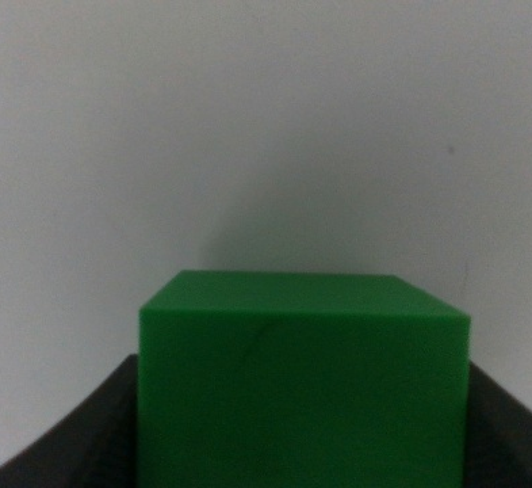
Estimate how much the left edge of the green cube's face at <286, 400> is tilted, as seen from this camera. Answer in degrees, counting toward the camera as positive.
2

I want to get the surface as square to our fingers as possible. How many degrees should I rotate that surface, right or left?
turn it 1° right

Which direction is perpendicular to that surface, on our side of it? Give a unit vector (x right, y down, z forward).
(0.00, 0.03, -1.00)

